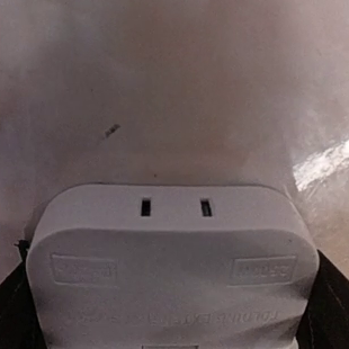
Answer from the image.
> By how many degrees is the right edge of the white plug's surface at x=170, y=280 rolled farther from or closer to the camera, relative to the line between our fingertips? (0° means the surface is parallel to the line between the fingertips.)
1 deg farther
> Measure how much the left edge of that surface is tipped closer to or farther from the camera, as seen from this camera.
2 deg closer
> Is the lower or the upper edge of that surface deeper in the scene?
lower
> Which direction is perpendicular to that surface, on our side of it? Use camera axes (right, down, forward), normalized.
x=0.04, y=0.41, z=-0.91
